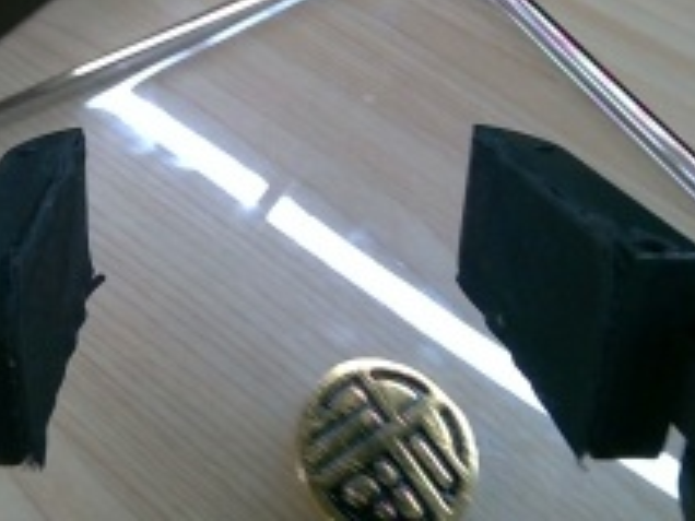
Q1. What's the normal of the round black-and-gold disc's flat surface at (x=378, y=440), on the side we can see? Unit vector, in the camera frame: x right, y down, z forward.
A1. x=0.16, y=-0.43, z=-0.89

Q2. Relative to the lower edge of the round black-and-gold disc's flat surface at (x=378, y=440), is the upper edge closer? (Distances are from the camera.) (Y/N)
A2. N

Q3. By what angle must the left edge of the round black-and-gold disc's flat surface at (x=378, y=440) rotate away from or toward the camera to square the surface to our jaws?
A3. 0 degrees

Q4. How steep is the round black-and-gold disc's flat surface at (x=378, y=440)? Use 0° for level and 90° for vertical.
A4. 4 degrees

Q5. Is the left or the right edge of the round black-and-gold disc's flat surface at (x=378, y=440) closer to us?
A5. left

